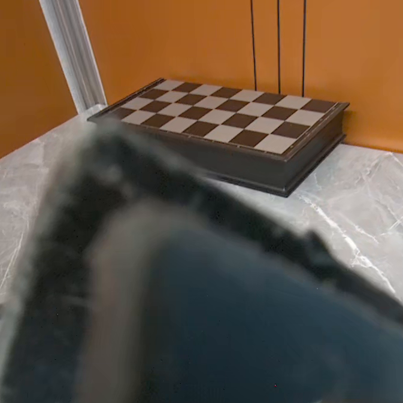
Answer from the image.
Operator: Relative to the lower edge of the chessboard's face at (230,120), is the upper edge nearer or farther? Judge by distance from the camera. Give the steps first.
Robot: Normal (right, down, forward): [-0.15, -0.86, -0.49]
Result: farther
